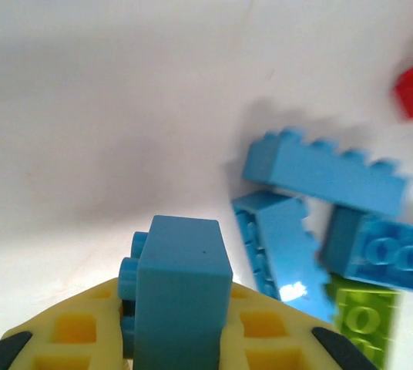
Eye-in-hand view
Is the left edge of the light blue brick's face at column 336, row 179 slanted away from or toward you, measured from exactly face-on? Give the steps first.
Normal (right, down, forward): x=0.25, y=0.08, z=-0.96
Result: Toward.

